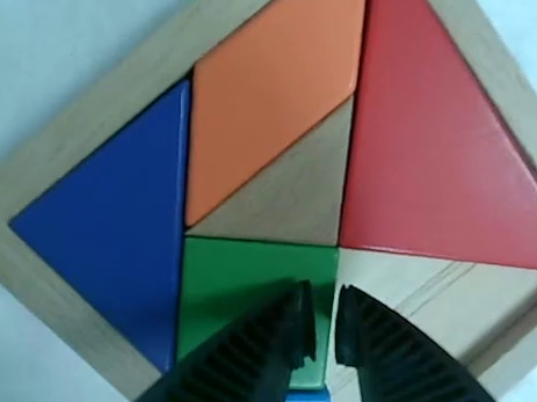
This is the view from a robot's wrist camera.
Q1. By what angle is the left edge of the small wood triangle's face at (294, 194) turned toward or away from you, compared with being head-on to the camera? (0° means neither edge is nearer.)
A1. 6° toward

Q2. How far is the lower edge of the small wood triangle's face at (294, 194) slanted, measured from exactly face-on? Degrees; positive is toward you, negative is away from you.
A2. -4

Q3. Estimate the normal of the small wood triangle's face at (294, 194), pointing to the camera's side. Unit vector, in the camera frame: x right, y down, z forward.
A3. (0.05, 0.09, -0.99)

